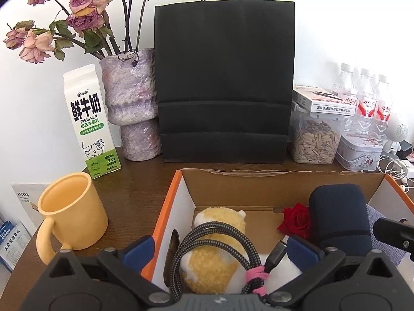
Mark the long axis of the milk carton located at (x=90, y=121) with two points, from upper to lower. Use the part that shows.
(x=78, y=68) and (x=107, y=174)
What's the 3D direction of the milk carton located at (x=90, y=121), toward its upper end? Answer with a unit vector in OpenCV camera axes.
(-0.10, -0.89, -0.44)
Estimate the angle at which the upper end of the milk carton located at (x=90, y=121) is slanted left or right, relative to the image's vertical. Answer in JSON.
{"direction": "left", "degrees": 15}
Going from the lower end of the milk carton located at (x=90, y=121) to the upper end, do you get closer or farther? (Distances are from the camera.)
Closer
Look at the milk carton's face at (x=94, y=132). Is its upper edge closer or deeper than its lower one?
Closer
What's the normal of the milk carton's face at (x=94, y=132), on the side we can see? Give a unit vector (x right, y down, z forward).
(0.51, 0.36, -0.78)
